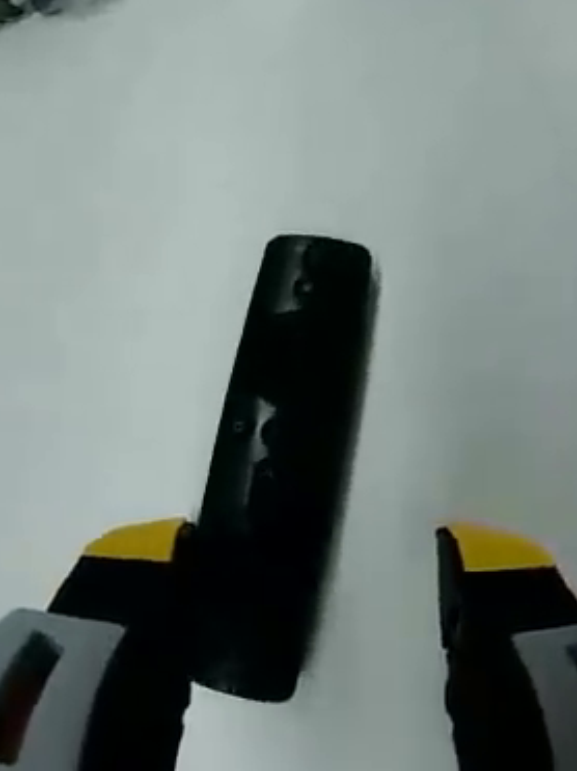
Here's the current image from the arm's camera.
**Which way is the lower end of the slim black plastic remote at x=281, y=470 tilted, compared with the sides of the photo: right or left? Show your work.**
Ends: lower x=241, y=697; upper x=324, y=238
Result: Left

